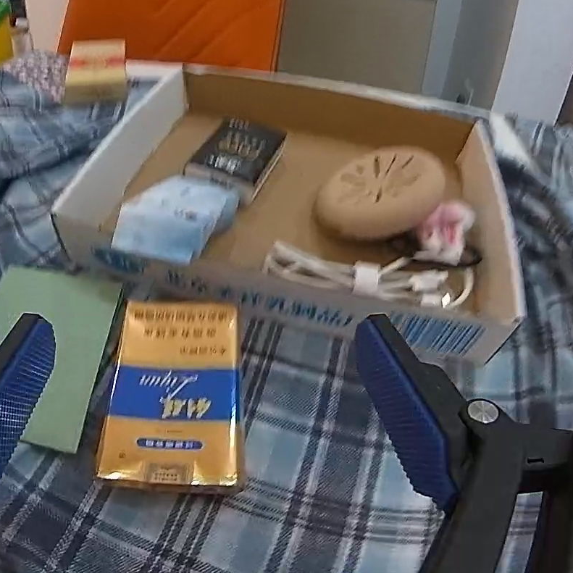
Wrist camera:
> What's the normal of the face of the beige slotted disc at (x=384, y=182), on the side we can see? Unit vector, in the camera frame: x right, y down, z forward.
(-0.34, -0.70, -0.62)
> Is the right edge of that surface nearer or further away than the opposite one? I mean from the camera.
Nearer.
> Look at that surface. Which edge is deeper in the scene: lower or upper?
Upper.
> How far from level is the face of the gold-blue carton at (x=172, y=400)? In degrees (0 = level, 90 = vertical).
2°.
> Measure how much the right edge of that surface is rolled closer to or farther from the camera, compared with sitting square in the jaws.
3° closer.
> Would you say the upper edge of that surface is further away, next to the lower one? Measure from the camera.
Yes.
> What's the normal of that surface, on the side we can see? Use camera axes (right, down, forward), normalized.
(0.08, -0.60, -0.79)
